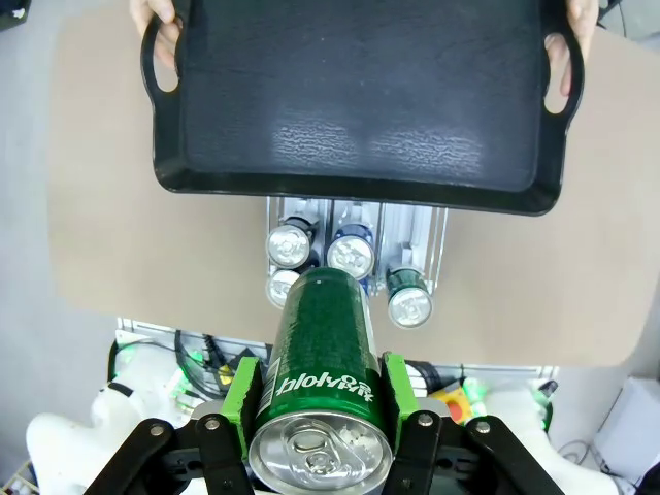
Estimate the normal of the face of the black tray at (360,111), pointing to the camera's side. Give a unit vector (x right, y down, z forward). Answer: [-0.09, 0.30, -0.95]
